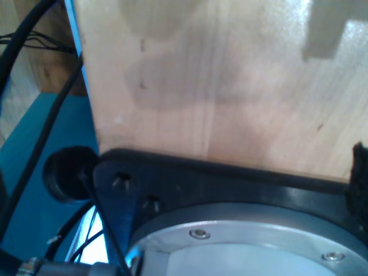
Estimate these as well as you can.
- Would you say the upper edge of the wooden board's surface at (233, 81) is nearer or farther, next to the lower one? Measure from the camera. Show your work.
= Normal (right, down, forward): [-0.14, 0.70, -0.70]
Result: nearer
